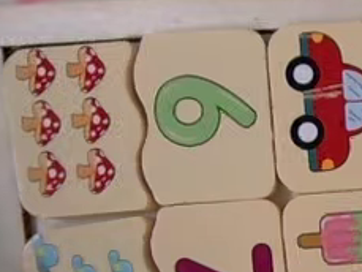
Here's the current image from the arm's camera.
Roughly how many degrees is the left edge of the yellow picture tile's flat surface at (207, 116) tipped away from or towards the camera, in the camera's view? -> away from the camera by 15 degrees
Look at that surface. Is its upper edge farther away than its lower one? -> yes
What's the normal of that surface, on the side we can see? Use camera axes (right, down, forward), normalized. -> [-0.29, -0.16, -0.94]
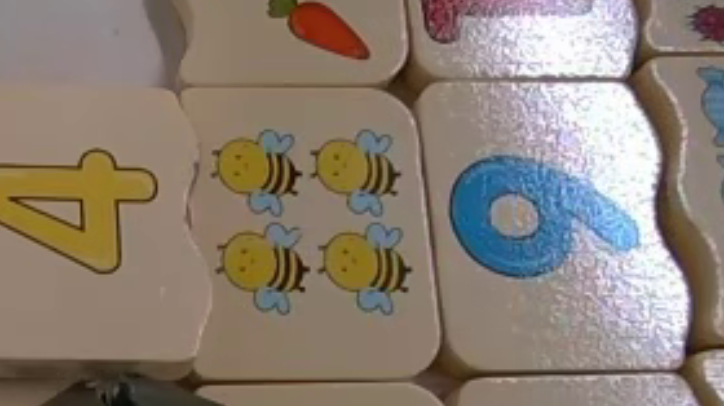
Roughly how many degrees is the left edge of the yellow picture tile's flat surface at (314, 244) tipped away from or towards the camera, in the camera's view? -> towards the camera by 14 degrees
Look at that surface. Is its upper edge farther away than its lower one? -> yes
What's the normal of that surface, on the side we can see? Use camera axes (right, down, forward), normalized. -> [0.27, -0.40, -0.87]
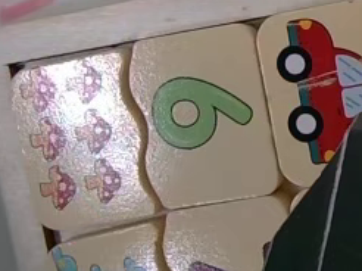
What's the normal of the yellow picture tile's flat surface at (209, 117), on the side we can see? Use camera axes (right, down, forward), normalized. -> [-0.47, 0.17, -0.87]
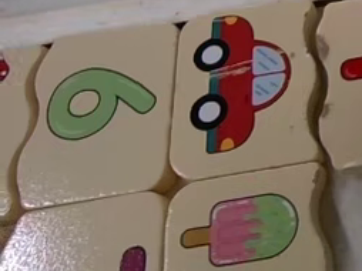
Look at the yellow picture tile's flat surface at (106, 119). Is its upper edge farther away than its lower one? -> yes
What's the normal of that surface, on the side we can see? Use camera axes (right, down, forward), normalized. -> [-0.46, -0.32, -0.83]
